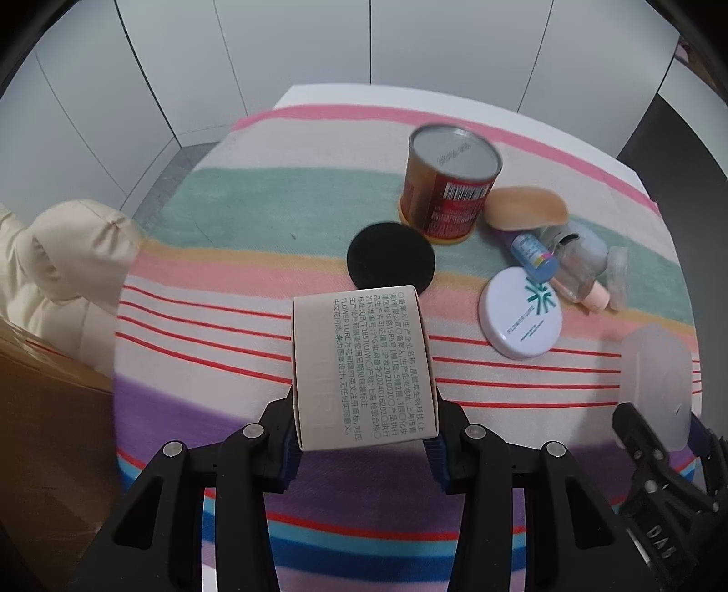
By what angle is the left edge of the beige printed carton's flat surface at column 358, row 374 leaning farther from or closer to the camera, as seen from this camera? Farther by 2°
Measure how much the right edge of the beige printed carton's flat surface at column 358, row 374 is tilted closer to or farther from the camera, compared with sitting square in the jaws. Closer by 2°
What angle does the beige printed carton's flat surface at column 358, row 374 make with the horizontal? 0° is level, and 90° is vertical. 0°
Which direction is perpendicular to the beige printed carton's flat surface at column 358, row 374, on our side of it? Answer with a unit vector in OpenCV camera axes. [-0.01, -0.39, -0.92]
